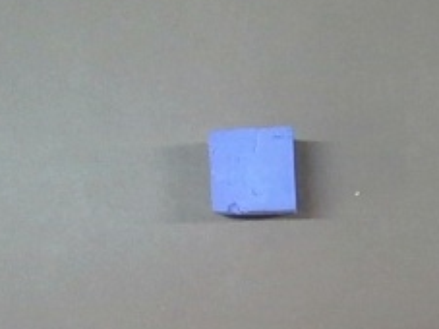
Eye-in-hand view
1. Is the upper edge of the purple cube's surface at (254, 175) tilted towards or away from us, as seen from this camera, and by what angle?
5 deg away
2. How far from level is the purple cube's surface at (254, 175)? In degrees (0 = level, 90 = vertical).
0 deg
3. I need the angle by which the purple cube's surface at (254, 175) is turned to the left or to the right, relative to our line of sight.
4 deg left
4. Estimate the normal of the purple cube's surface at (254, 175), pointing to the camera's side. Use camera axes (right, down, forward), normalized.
x=-0.11, y=-0.10, z=-0.99
